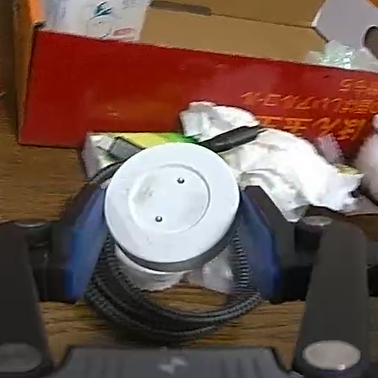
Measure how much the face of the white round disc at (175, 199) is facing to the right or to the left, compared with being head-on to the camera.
5° to the left
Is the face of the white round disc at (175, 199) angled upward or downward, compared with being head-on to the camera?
upward
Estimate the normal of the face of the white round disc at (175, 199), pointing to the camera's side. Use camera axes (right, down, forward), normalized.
x=-0.06, y=-0.41, z=-0.91
